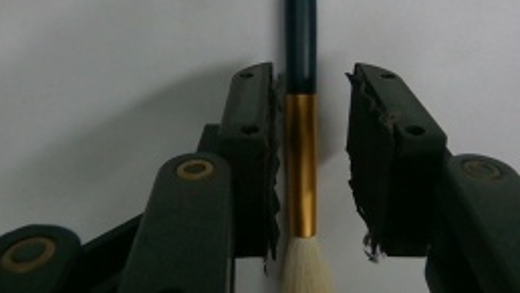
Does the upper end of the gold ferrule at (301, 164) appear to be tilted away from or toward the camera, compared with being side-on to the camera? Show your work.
Ends: upper (300, 95); lower (302, 237)
Axis, lower to upper (right, down, forward): x=-0.02, y=-0.98, z=-0.19
Result: toward
